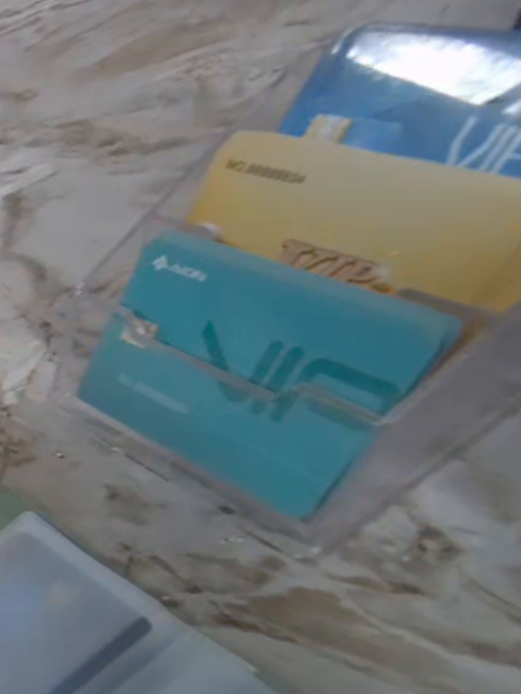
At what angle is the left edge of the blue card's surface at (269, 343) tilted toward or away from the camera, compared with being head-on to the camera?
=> Away from the camera by 26°.
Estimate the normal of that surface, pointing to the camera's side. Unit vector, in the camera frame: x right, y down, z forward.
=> x=-0.44, y=-0.03, z=-0.90
